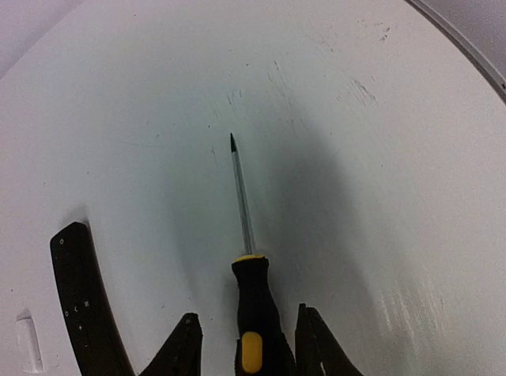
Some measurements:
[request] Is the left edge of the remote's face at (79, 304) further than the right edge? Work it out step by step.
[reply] Normal (right, down, forward): (-0.26, -0.30, -0.92)
Result: Yes.
